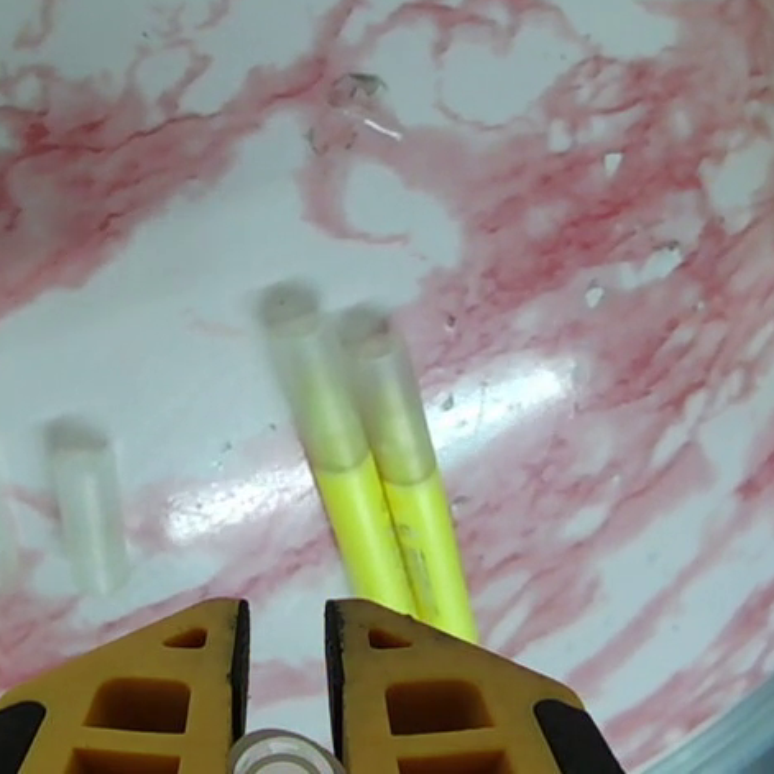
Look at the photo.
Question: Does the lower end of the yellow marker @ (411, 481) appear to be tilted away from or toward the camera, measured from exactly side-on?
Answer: Away from the camera

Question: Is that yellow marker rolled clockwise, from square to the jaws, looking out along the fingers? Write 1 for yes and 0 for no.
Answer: 0

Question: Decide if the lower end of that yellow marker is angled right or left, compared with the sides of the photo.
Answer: Right

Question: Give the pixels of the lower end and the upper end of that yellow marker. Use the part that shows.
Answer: (454, 648) and (365, 311)

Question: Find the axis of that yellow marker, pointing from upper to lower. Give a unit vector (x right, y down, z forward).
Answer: (0.25, 0.87, 0.43)

